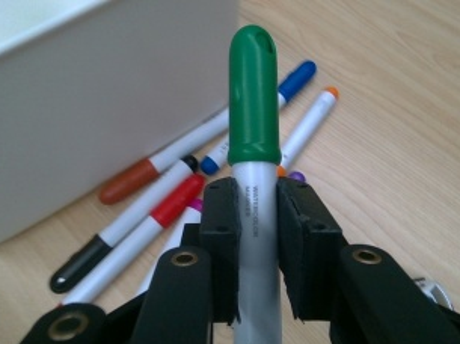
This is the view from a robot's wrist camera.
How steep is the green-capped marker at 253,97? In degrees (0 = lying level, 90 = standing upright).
11 deg
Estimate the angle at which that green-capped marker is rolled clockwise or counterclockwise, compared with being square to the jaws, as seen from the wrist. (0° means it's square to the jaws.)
1 deg counterclockwise
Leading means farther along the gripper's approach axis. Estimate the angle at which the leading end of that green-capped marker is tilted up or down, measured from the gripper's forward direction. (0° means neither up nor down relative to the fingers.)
63 deg up
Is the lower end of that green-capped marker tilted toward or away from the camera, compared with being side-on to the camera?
toward the camera
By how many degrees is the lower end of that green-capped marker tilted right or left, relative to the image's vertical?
2 deg right
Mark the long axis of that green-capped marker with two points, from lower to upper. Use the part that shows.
255,164 and 251,24
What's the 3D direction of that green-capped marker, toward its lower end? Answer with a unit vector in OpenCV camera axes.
(0.01, 0.98, -0.20)
